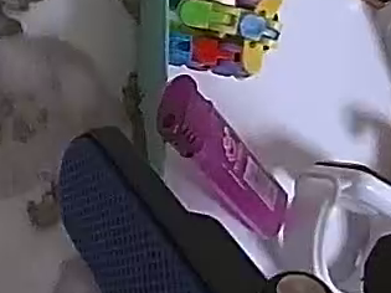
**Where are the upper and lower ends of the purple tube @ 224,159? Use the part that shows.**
160,90 and 285,230

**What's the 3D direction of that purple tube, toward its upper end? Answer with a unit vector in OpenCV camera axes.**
x=-0.50, y=-0.51, z=-0.70

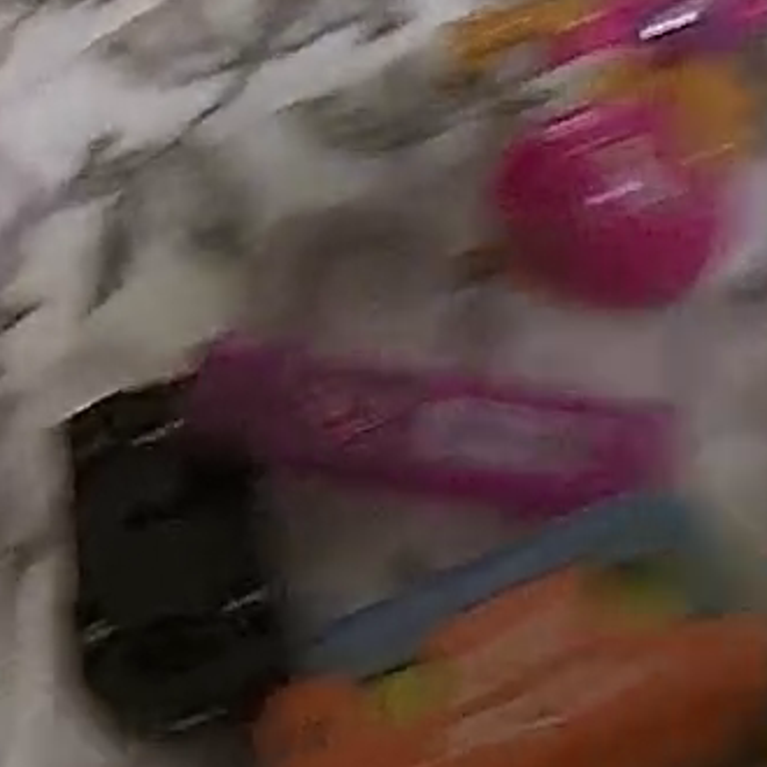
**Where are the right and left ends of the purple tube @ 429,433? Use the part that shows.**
673,470 and 187,397

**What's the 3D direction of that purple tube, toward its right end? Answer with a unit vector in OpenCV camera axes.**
x=0.94, y=0.14, z=-0.31

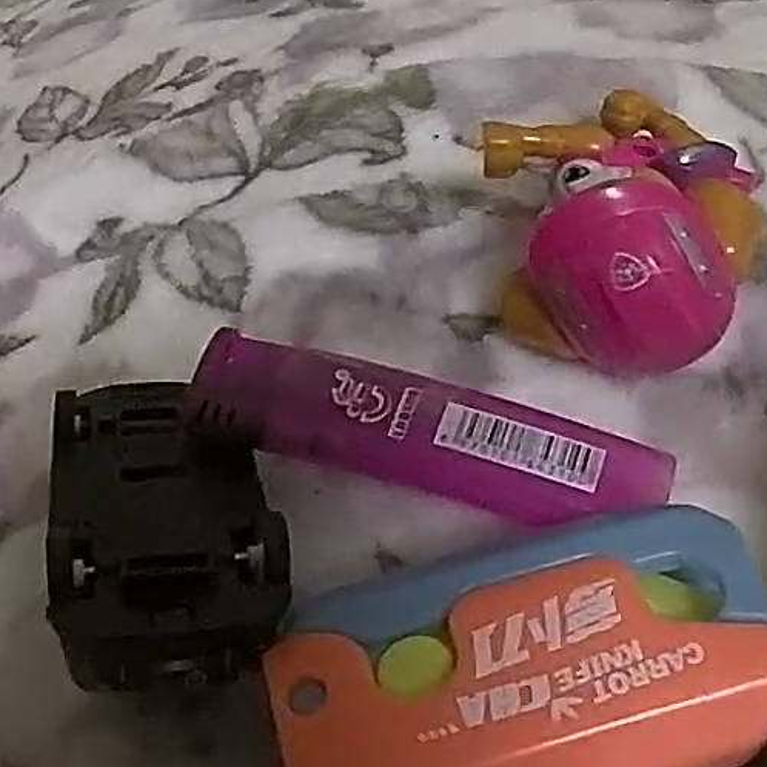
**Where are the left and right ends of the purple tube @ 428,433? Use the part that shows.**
190,375 and 663,508

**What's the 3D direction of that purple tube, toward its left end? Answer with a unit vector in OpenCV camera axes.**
x=-0.95, y=-0.27, z=0.18

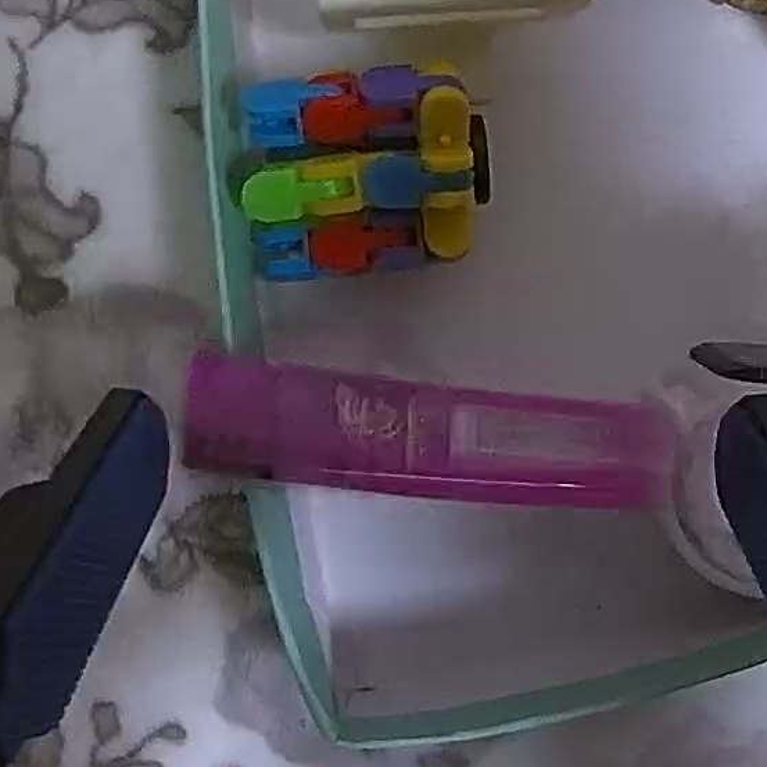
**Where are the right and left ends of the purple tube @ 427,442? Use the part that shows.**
672,463 and 184,406

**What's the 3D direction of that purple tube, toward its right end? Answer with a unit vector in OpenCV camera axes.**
x=0.97, y=0.14, z=0.21

